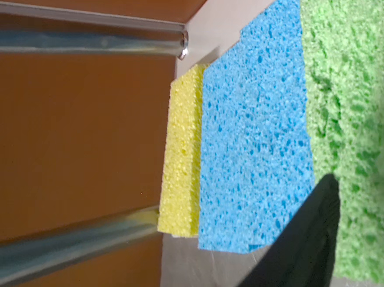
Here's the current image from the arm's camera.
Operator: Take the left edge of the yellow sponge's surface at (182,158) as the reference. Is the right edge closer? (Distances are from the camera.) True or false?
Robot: True
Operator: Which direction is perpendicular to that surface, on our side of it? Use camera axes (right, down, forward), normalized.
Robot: (-0.96, 0.04, -0.28)
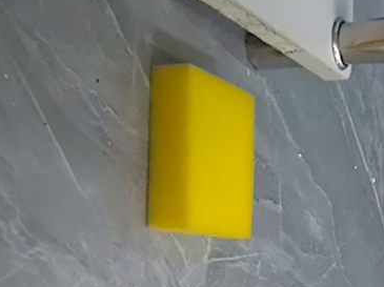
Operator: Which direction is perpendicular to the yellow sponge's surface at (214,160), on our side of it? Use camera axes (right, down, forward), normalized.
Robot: (0.81, -0.06, -0.59)
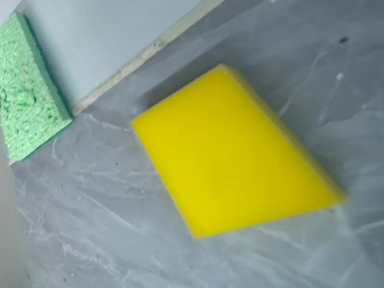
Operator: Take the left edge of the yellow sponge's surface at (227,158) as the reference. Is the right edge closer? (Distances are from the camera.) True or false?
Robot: True
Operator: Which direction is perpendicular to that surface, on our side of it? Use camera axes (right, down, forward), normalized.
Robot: (-0.36, 0.03, -0.93)
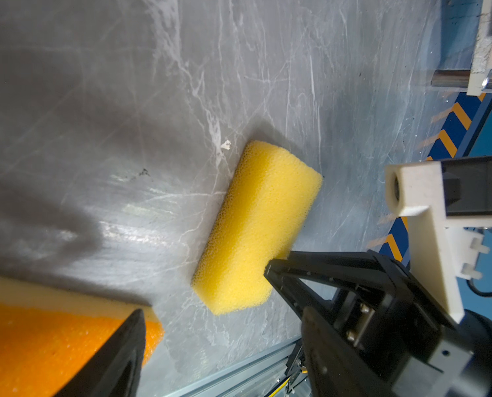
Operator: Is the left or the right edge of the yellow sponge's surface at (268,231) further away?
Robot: The right edge
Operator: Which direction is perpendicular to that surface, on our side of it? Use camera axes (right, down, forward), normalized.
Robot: (0.63, 0.38, -0.67)
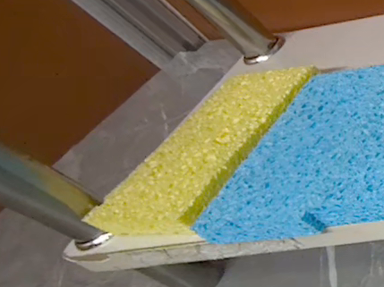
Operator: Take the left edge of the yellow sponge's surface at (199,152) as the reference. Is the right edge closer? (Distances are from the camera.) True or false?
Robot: True
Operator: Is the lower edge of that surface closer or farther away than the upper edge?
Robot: Closer
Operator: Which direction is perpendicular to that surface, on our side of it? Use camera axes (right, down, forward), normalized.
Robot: (-0.66, -0.65, -0.37)
